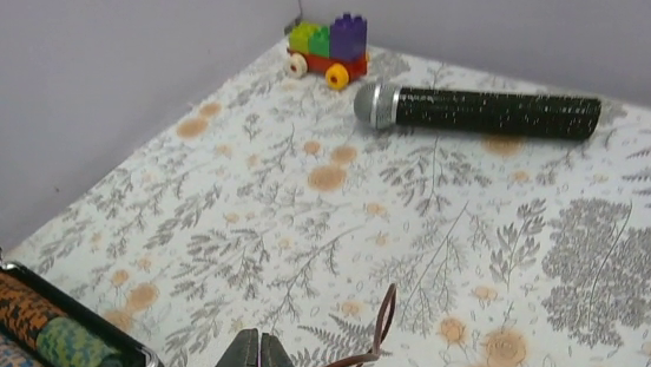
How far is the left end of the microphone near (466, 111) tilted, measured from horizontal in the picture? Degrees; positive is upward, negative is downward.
4

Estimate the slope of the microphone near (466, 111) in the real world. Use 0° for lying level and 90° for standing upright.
3 degrees

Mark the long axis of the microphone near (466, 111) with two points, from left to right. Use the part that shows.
(354, 103) and (597, 121)

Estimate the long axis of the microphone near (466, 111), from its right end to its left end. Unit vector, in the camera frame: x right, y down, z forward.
(-0.98, -0.13, 0.18)

